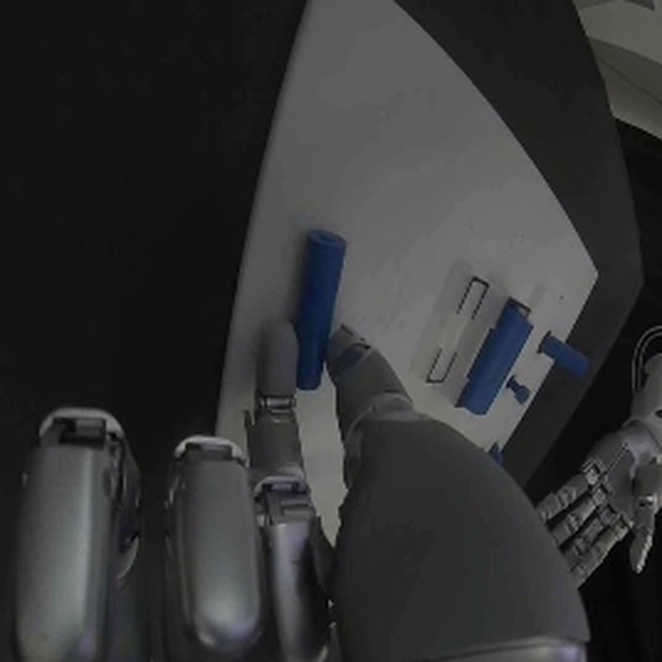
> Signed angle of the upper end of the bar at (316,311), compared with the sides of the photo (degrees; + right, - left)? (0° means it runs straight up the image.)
7
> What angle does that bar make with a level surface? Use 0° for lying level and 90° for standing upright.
0°.
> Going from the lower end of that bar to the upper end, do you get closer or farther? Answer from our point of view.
Closer.
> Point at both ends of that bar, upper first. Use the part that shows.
(326,231) and (306,390)
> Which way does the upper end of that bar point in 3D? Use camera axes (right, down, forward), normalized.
x=0.16, y=-0.87, z=-0.47
